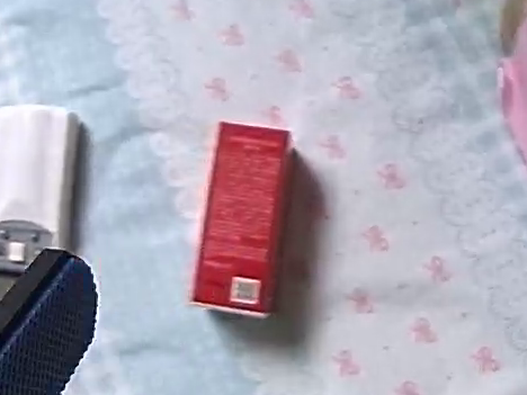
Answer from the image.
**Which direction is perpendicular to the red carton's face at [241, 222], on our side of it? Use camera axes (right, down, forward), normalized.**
[-0.08, -0.16, -0.98]

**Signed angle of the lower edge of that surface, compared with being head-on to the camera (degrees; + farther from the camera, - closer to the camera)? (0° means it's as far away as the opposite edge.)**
-7

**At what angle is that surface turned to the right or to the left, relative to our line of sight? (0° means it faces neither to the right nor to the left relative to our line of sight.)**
6° left

